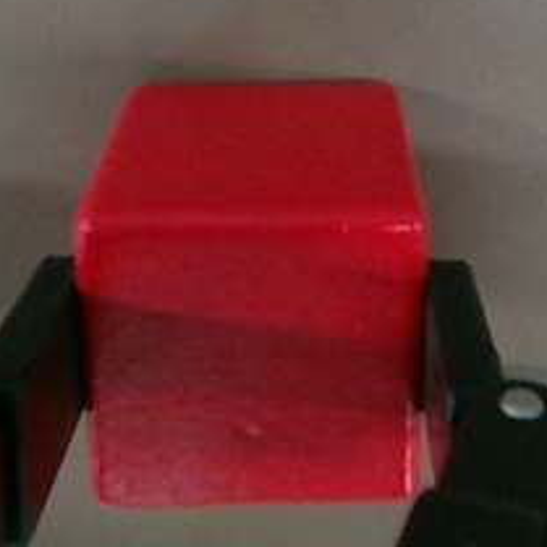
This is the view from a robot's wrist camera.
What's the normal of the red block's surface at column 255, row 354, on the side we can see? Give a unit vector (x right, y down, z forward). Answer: (-0.02, 0.53, -0.85)
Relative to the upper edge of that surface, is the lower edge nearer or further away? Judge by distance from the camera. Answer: Further away.
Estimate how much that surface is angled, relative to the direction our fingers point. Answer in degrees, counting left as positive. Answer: -1
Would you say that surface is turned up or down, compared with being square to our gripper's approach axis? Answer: Down.
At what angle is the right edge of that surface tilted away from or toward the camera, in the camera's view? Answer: Toward by 3°.
